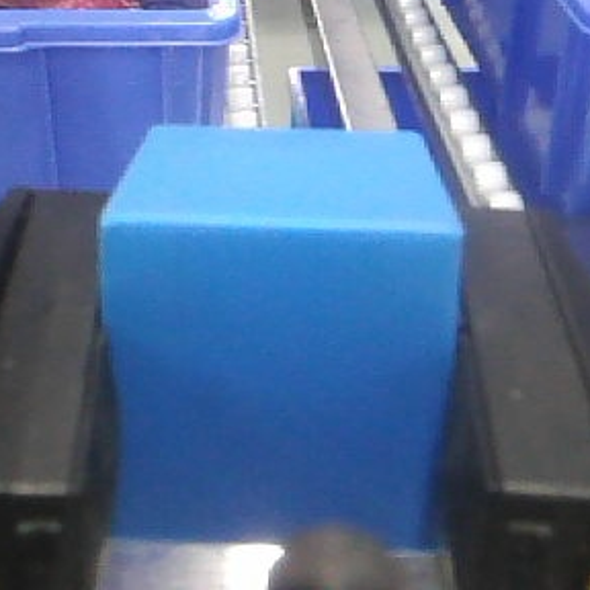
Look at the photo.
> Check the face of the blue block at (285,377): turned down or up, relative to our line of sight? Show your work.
Normal (right, down, forward): x=0.01, y=0.64, z=-0.77
Result: Down
